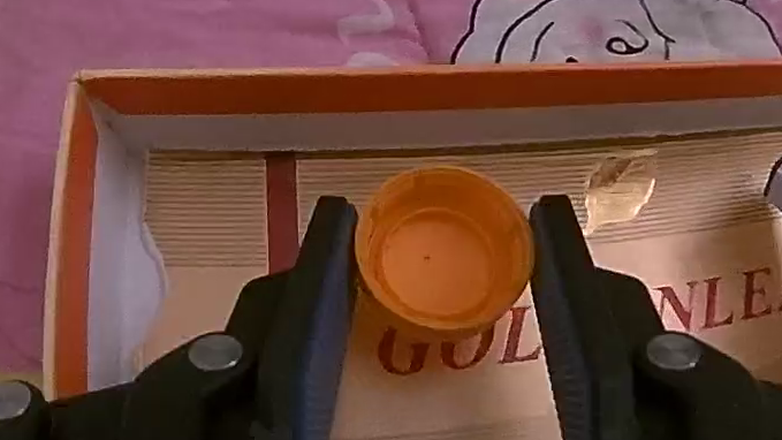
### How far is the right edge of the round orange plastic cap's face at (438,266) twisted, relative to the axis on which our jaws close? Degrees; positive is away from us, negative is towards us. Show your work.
Normal (right, down, forward): x=-0.04, y=-0.26, z=-0.97
Line between the fingertips: x=1.00, y=0.01, z=-0.06
Result: 1

